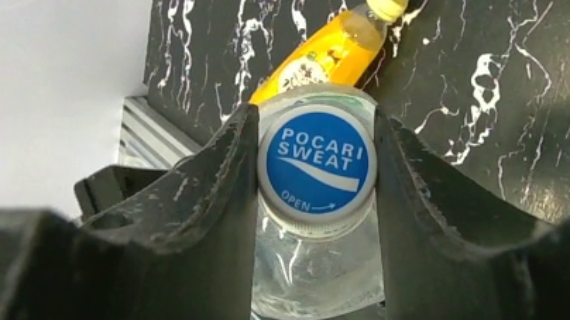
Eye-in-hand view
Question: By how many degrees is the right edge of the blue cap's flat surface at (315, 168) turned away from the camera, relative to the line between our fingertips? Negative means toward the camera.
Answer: 7

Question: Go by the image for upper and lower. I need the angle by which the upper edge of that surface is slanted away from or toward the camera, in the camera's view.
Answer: away by 8°

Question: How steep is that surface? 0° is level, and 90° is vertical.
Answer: 56°

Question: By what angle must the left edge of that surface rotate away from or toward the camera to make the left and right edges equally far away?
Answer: turn it away from the camera by 5°

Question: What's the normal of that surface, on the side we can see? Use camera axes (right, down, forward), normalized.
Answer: (0.04, -0.15, -0.99)

